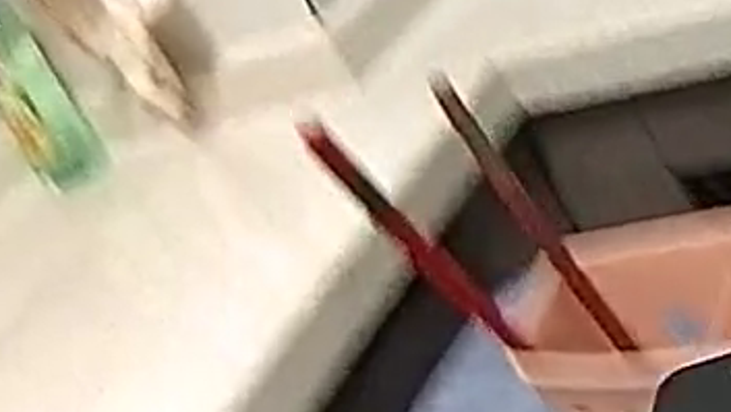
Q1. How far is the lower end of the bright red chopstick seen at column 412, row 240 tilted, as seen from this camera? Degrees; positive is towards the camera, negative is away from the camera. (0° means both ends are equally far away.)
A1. -24

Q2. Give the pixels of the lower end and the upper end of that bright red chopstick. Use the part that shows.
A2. column 527, row 352 and column 301, row 123

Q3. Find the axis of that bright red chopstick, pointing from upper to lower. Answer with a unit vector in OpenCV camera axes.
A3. x=0.66, y=0.66, z=0.36

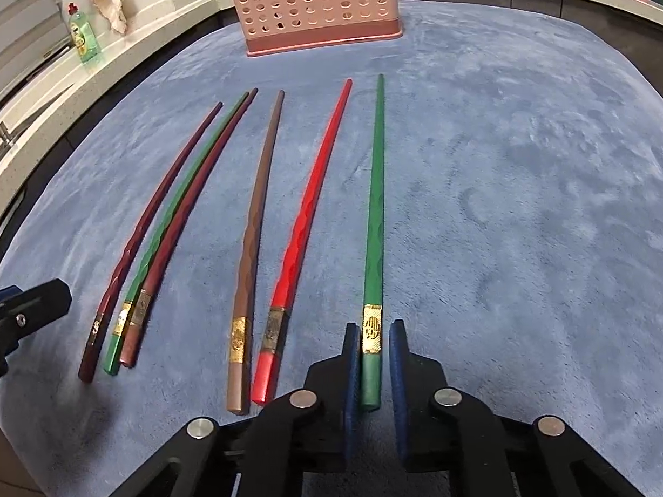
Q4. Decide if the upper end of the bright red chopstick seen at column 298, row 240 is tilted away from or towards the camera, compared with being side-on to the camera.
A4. away

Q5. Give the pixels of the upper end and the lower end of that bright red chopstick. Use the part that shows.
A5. column 350, row 79 and column 260, row 405

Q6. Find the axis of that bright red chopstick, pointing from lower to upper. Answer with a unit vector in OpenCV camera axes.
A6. x=0.16, y=-0.80, z=0.57

